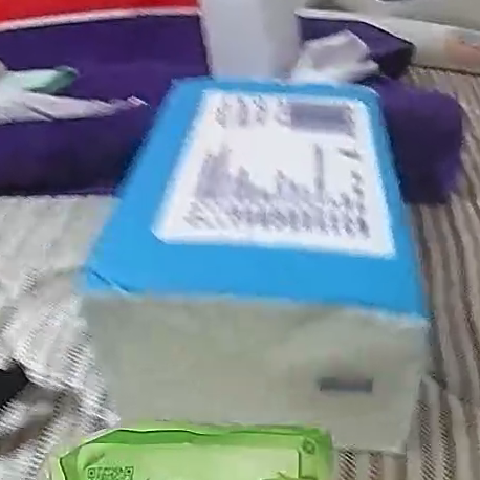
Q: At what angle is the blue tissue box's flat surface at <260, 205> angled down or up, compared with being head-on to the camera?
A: Up by 59°
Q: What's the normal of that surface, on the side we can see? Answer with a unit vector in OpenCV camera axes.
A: [-0.01, -0.82, -0.57]
